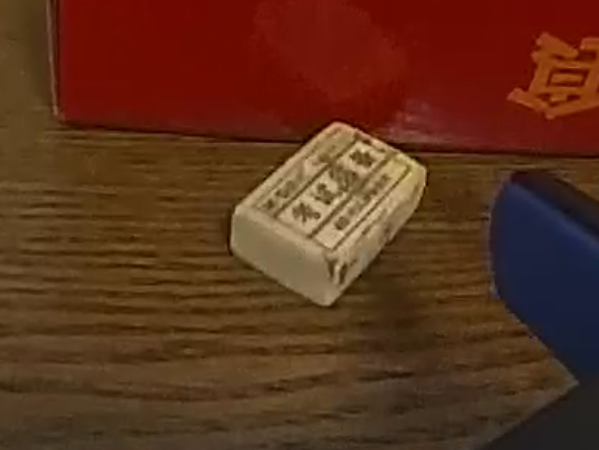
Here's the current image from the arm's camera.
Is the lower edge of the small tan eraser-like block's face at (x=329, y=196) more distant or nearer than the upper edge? Nearer.
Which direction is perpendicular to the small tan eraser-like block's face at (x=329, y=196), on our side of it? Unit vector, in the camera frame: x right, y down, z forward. x=0.10, y=-0.66, z=-0.74
